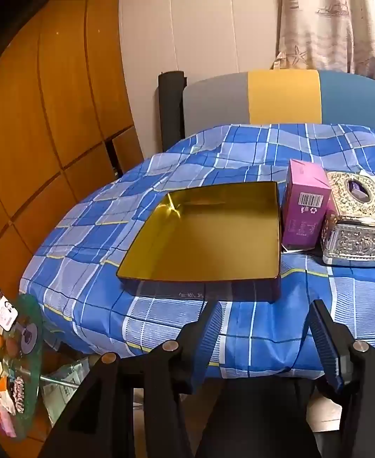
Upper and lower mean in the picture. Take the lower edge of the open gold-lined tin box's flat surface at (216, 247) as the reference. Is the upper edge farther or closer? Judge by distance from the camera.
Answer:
Farther
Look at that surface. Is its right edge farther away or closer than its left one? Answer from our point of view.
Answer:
Closer
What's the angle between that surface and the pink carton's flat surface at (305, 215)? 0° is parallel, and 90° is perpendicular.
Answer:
88 degrees
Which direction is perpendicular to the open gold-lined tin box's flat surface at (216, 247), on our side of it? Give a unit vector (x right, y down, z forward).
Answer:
[-0.31, -0.76, -0.57]
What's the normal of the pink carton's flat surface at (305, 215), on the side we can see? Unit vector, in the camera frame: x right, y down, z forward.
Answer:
[-0.34, 0.62, -0.71]
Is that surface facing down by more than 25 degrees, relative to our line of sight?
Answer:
Yes
